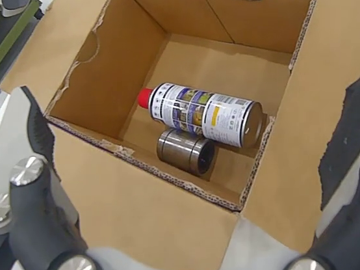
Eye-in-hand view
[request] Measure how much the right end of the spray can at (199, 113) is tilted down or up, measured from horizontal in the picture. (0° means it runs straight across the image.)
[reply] down by 17°
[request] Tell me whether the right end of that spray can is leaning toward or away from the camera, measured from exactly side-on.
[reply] toward the camera
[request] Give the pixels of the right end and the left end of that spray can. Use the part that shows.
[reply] (260, 132) and (139, 94)
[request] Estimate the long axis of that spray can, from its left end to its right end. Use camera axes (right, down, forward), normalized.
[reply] [0.80, 0.30, -0.52]
